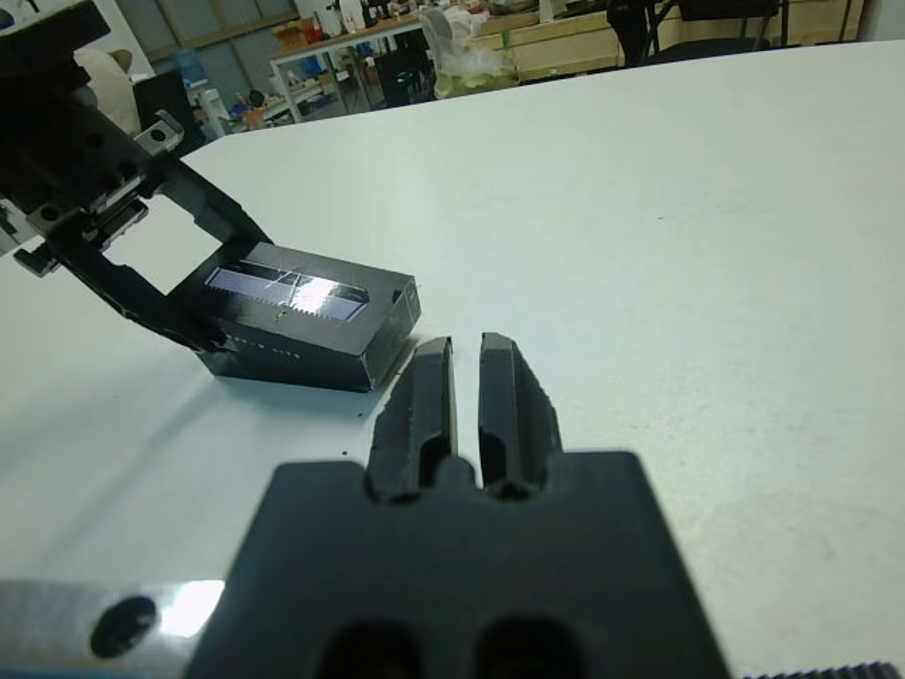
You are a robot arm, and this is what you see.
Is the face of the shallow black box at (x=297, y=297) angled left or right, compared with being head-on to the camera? left
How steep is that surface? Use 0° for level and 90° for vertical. 16°
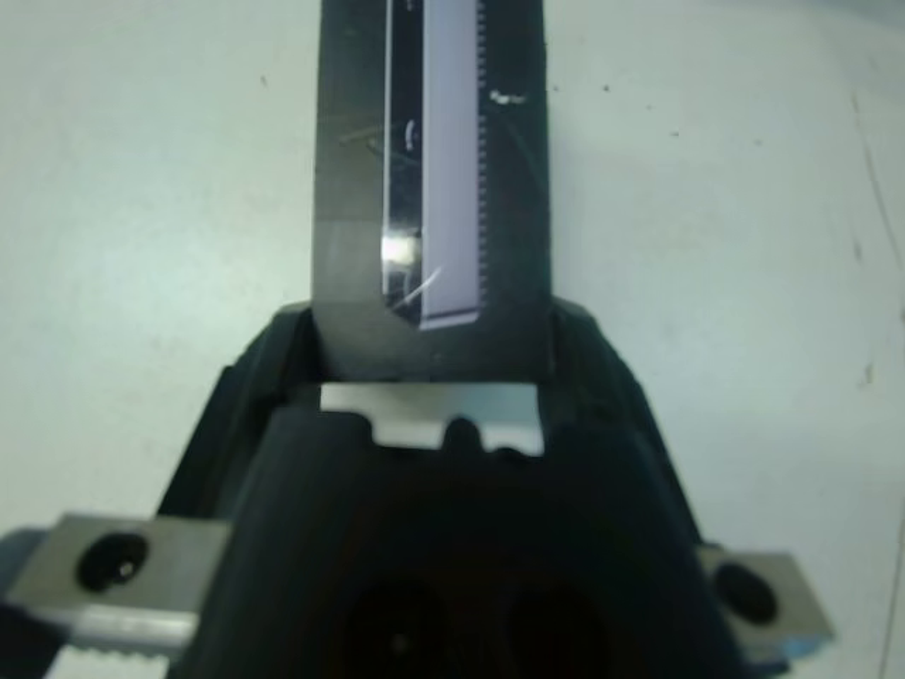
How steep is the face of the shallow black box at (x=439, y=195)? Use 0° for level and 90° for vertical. 11°
